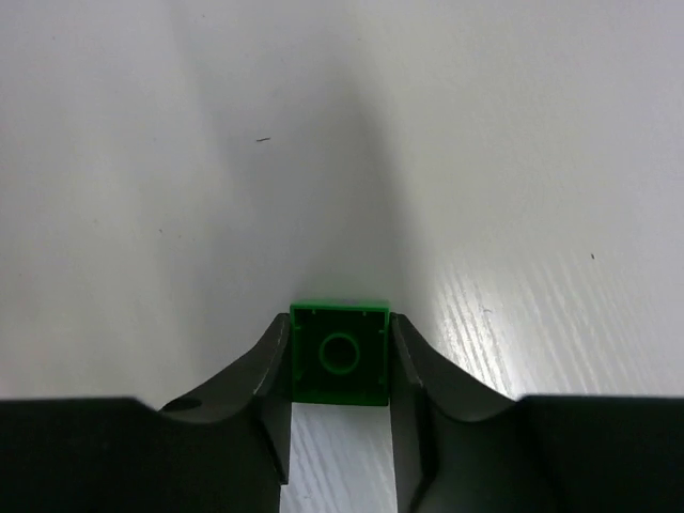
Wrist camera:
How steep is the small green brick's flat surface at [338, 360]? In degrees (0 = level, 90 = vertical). 5°
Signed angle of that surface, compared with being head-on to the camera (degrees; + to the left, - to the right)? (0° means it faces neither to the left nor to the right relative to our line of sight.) 2
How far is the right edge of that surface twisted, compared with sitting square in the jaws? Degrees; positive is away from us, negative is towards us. -1
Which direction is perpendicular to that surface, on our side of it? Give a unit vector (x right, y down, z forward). x=-0.03, y=-0.04, z=-1.00
